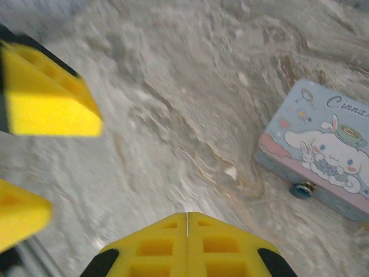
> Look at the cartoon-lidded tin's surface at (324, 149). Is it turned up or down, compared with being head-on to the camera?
Up.
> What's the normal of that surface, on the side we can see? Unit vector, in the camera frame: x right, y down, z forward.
(-0.16, -0.32, -0.93)
